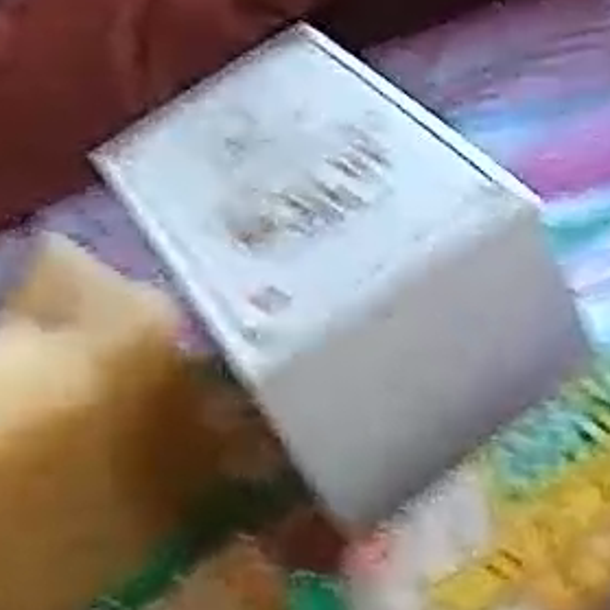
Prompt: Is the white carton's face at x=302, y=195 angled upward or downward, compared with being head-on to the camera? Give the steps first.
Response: Normal (right, down, forward): [-0.41, -0.71, -0.57]
Result: upward

